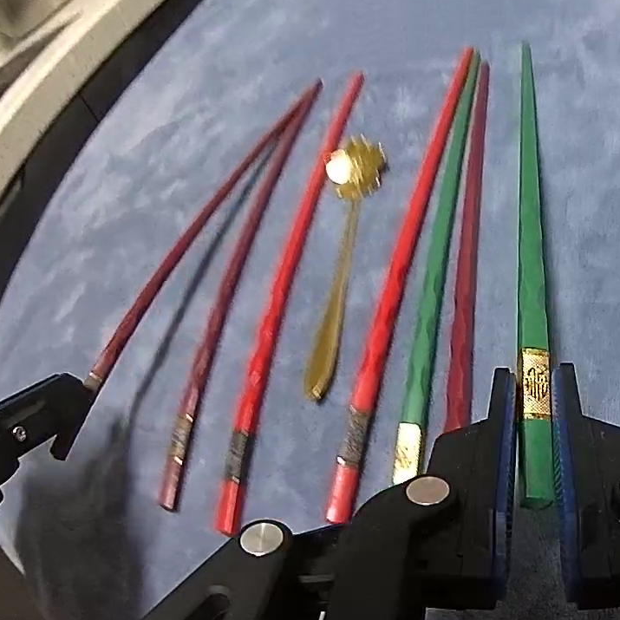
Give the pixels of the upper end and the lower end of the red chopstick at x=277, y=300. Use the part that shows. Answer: x=360, y=73 and x=225, y=534
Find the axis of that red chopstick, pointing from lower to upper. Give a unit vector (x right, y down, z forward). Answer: [0.24, -0.88, 0.42]
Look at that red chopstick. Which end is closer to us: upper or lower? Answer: Lower
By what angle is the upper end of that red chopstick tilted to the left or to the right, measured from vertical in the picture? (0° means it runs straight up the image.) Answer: 16 deg right
